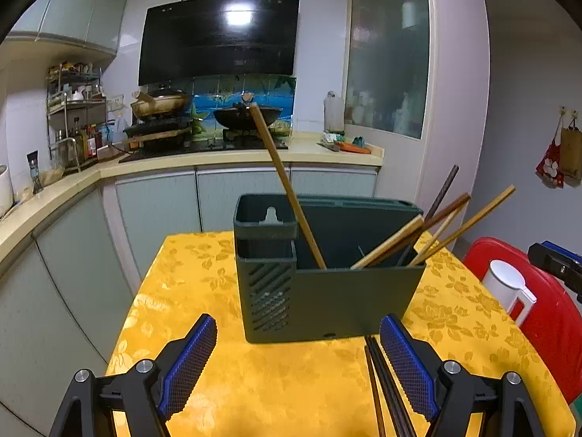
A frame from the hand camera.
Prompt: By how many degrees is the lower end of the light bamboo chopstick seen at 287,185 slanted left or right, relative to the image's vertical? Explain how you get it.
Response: Ends: lower 322,269; upper 251,103
Result: 23° right

